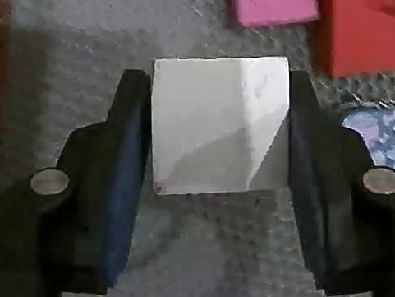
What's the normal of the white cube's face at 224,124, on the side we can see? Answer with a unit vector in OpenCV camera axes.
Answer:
(0.00, 0.10, -0.99)
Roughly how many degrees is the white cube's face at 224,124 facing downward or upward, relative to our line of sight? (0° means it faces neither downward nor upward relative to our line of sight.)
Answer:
Down by 3°.
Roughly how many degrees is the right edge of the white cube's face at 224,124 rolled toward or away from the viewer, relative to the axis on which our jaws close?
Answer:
Away by 2°.
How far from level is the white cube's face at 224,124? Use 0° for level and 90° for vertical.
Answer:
5°.
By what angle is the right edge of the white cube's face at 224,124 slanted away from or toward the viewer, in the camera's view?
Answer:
Away by 3°.
